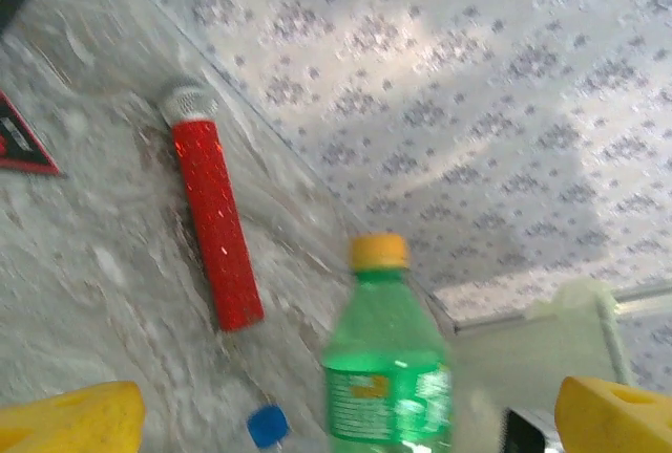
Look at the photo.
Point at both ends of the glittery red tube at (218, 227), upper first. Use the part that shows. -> (193, 120) and (242, 328)
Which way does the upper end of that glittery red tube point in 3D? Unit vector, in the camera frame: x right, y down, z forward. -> [-0.24, -0.97, 0.09]
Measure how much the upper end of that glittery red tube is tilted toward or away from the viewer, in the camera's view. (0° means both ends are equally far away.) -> away by 9°
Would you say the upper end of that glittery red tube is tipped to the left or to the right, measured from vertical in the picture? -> left
